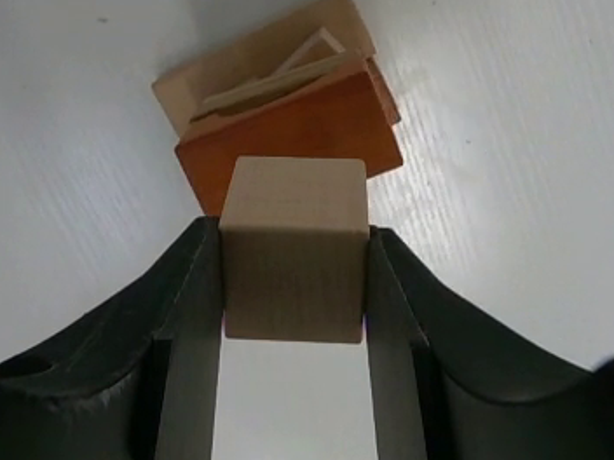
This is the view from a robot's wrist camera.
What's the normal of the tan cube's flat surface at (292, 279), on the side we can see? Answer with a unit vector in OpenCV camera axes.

x=-0.04, y=0.54, z=-0.84

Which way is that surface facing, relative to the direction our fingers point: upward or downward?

Upward.

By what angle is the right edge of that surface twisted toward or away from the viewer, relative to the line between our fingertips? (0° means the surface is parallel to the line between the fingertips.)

Toward the viewer by 3°.

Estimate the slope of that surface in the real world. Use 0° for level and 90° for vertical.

9°.

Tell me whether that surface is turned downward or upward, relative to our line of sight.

Downward.

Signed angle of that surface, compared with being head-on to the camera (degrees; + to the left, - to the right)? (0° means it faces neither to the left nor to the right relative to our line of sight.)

4

